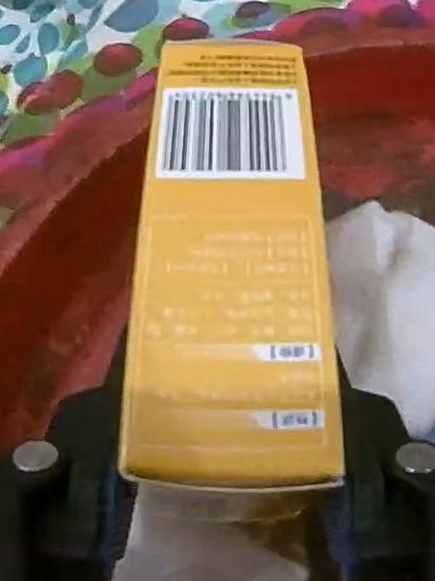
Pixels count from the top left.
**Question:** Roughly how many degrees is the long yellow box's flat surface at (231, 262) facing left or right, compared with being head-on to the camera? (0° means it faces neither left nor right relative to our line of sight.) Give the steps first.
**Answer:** Normal (right, down, forward): (-0.02, -0.35, -0.94)
Result: 0°

